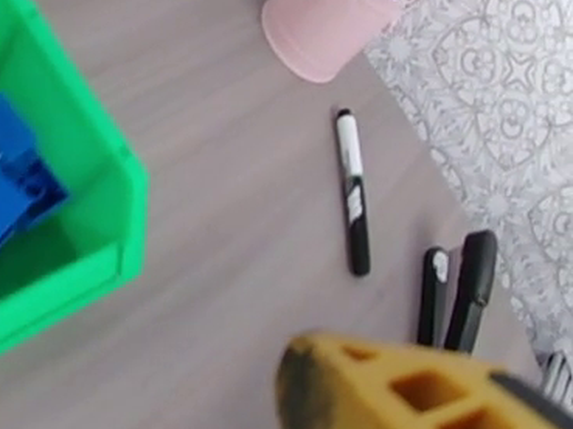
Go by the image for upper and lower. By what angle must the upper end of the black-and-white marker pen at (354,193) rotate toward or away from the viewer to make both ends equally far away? Turn it 26 degrees toward the viewer.
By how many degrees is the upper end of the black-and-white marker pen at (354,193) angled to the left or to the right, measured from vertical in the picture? 5 degrees to the left.
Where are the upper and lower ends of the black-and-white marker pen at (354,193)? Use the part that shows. (344,109) and (359,276)
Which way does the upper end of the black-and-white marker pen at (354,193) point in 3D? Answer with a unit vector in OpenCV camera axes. (-0.06, -0.91, 0.41)
